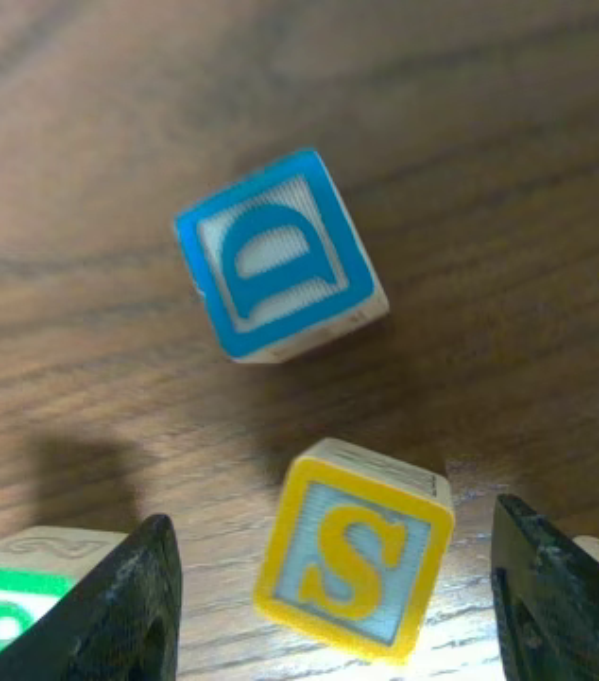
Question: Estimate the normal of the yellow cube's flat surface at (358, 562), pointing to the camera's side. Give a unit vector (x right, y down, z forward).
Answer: [-0.20, -0.05, -0.98]

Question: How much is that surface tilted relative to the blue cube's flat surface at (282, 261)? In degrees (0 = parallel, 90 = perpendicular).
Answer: 1 degree

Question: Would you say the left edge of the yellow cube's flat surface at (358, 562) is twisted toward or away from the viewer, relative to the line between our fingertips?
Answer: away from the viewer

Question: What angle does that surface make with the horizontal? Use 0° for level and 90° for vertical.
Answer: 0 degrees

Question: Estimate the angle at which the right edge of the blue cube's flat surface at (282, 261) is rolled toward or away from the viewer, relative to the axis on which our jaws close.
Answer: toward the viewer by 10 degrees

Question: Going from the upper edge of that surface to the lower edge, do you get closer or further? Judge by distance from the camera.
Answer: closer

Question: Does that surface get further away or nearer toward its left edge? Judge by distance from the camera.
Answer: further away

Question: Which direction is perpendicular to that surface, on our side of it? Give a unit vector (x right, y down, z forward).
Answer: [-0.21, -0.07, -0.98]

